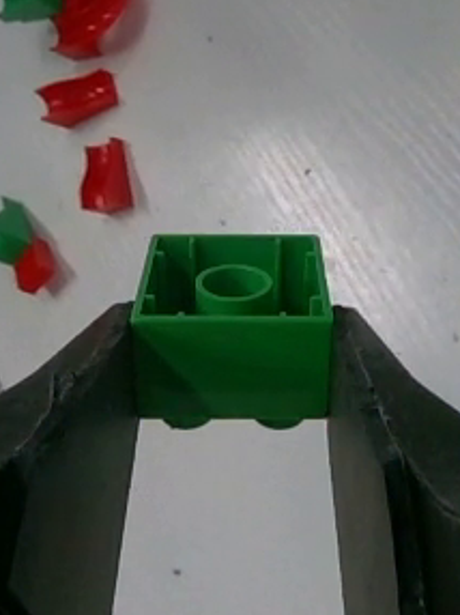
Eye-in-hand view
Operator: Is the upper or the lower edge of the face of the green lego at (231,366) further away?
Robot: The lower edge.
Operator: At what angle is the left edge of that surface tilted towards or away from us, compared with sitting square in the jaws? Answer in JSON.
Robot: {"direction": "none", "degrees": 0}
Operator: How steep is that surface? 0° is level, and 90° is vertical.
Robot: 41°.
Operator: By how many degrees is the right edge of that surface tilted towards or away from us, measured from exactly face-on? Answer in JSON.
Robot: {"direction": "towards", "degrees": 4}
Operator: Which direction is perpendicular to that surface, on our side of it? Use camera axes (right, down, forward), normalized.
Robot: x=-0.05, y=0.54, z=-0.84
